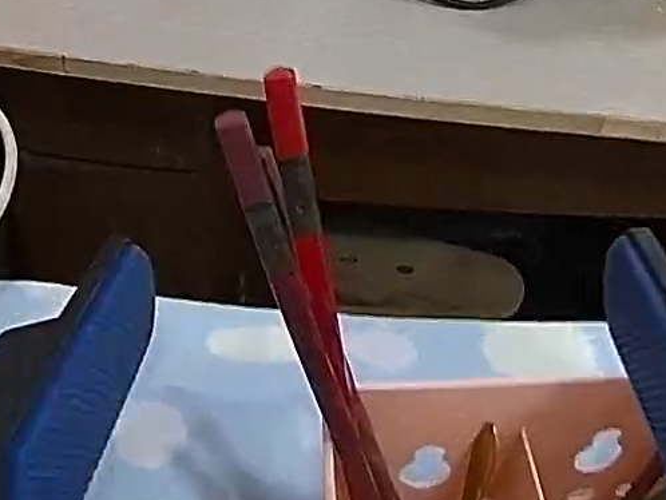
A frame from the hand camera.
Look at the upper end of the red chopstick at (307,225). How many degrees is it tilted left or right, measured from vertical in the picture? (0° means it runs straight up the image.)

12° left

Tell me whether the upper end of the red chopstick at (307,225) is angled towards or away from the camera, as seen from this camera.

towards the camera

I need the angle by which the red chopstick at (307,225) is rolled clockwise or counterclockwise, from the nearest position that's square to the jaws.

11° counterclockwise

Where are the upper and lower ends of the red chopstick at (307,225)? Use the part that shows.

(275,68) and (341,381)

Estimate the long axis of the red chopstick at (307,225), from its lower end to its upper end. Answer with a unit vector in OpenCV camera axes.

x=-0.19, y=-0.92, z=-0.34

